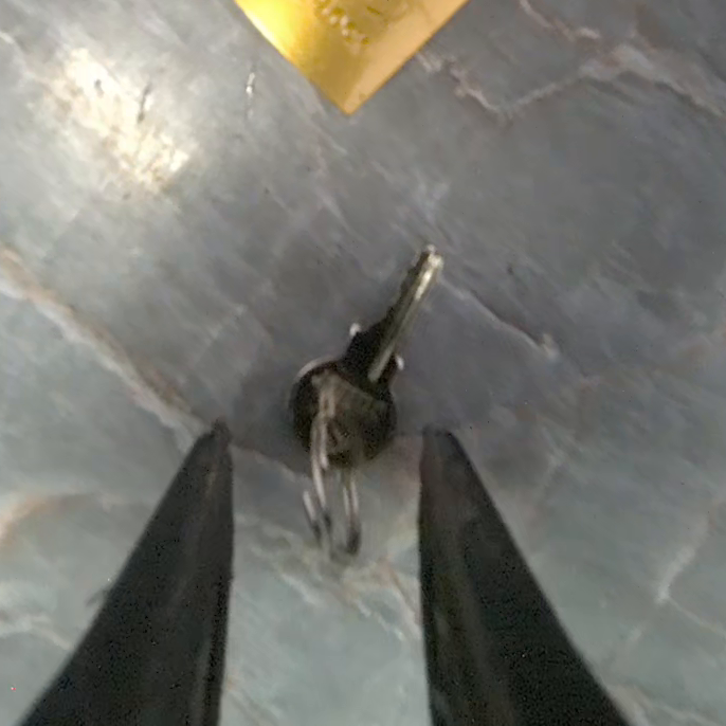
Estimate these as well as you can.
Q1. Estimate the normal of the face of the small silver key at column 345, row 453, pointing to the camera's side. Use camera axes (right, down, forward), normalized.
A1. x=0.11, y=0.56, z=-0.82

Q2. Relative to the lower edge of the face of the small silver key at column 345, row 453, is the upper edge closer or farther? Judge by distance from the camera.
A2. closer

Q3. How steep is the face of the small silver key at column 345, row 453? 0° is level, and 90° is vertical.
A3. 7°

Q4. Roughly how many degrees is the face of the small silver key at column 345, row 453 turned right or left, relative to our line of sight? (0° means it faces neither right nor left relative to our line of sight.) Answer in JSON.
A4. {"direction": "right", "degrees": 7}

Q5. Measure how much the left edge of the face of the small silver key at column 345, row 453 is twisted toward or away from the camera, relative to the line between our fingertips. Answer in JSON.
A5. {"direction": "toward", "degrees": 3}

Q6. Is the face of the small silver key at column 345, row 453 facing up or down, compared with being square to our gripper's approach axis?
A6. up

